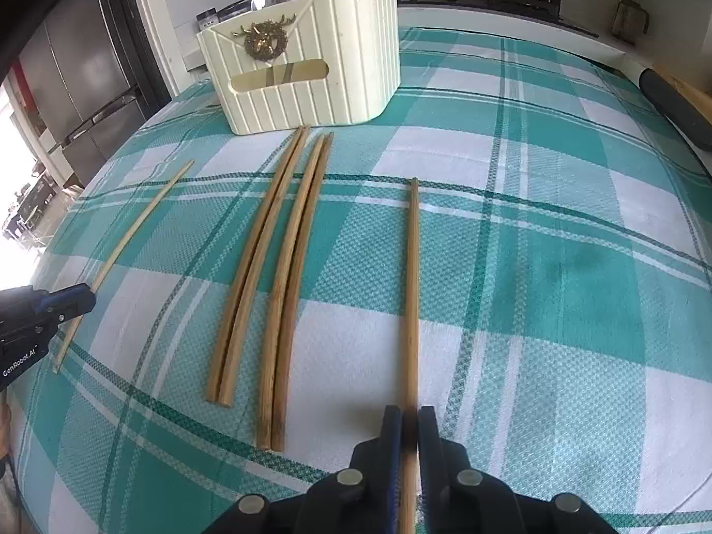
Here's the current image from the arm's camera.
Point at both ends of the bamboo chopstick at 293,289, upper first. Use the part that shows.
331,132 and 276,450
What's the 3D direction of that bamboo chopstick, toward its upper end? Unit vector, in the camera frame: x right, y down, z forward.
[0.05, -0.80, 0.59]
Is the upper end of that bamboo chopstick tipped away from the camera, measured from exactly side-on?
yes
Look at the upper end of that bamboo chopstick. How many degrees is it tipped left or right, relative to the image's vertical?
10° right
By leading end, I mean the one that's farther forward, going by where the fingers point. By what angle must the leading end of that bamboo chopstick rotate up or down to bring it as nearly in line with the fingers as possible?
turn it 50° down
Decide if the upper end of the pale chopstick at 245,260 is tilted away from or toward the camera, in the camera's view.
away from the camera
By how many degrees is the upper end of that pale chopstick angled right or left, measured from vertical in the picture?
18° right
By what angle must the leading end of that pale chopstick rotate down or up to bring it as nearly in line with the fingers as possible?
turn it 50° down
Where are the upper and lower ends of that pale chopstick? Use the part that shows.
301,127 and 211,402
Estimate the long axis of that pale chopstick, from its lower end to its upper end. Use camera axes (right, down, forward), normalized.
[0.08, -0.80, 0.59]
